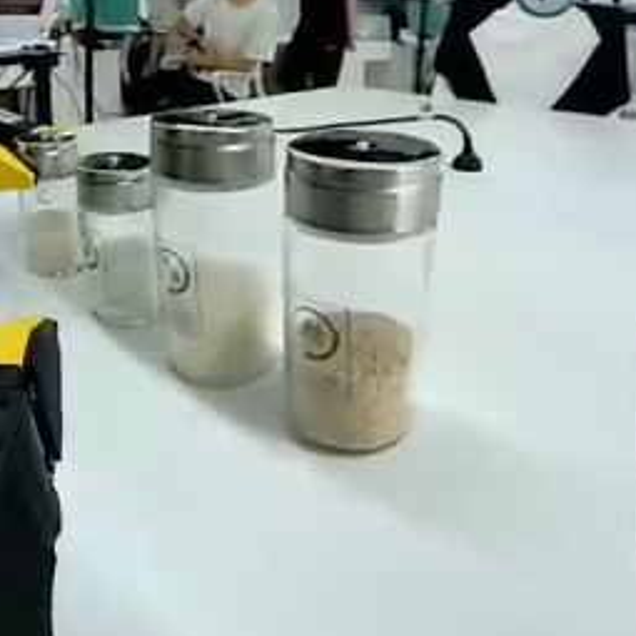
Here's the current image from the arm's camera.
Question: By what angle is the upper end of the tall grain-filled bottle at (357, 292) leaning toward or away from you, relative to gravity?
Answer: 0 degrees.

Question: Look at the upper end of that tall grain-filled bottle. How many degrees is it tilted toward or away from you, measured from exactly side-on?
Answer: 32 degrees toward.

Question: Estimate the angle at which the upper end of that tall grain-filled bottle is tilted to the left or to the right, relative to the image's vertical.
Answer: 5 degrees right.

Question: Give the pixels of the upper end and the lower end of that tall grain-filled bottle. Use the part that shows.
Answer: (370, 130) and (343, 451)

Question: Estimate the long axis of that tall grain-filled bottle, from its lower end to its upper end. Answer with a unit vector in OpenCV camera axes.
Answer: (0.04, -0.85, -0.53)

